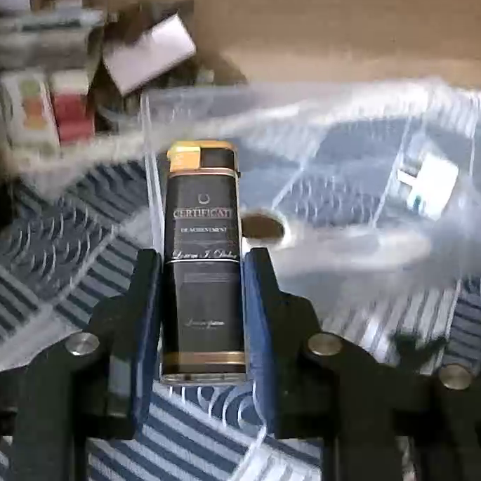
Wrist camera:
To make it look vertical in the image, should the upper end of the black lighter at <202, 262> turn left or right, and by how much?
turn it right by 1 degree
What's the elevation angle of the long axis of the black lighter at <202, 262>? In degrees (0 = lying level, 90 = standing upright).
14 degrees
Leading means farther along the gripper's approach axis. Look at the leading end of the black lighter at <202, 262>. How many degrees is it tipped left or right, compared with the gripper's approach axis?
left by 1 degree
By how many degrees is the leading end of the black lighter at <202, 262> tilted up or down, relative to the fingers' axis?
up by 34 degrees
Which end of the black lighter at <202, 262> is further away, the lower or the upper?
the upper end
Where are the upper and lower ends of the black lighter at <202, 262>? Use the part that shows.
<201, 140> and <204, 383>
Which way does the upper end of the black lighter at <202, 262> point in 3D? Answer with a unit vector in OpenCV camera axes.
[-0.06, -0.87, 0.49]
